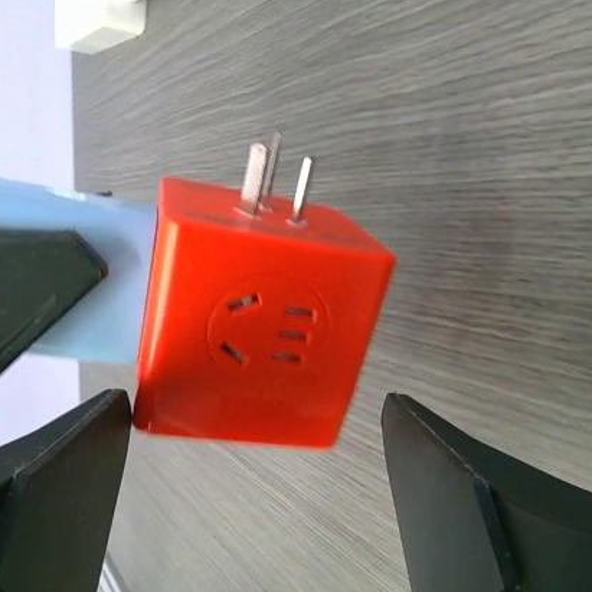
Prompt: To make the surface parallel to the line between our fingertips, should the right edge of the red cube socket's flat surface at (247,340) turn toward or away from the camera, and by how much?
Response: turn it toward the camera by 8°

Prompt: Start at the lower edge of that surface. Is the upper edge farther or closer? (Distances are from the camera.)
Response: closer

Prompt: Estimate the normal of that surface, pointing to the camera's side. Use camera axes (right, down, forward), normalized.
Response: (0.19, 0.32, -0.93)

